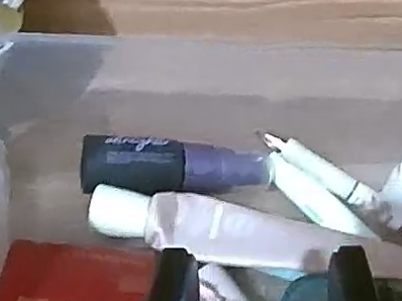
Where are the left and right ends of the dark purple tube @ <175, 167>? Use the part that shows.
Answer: <80, 160> and <270, 174>
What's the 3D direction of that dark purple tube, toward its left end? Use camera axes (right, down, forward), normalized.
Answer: (-0.92, -0.07, -0.37)
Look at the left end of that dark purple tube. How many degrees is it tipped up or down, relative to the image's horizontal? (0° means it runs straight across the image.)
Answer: 4 degrees up
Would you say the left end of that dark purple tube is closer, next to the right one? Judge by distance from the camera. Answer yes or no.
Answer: Yes
